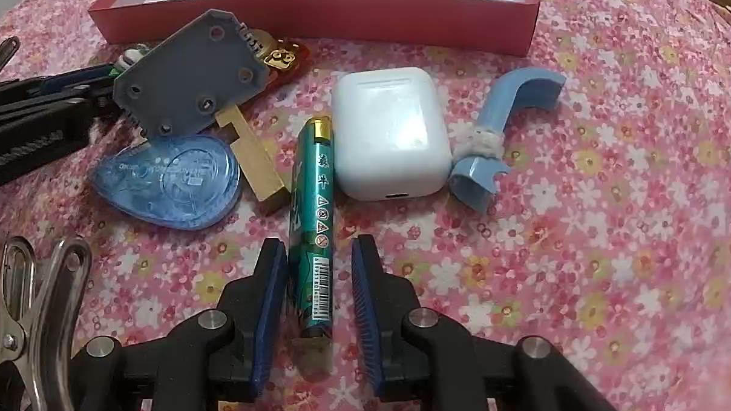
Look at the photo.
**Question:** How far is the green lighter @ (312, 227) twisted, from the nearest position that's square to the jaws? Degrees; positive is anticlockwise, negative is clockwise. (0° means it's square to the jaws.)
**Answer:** -1

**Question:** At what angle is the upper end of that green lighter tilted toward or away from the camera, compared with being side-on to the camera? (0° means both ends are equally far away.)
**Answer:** 19° away

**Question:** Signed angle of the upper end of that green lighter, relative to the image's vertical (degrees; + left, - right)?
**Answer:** -2

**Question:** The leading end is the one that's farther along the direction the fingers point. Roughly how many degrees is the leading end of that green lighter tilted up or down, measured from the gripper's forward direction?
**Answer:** 46° up

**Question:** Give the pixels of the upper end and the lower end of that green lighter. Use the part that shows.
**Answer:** (315, 115) and (309, 338)

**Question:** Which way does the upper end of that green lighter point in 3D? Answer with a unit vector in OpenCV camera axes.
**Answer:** x=-0.03, y=-0.93, z=0.36

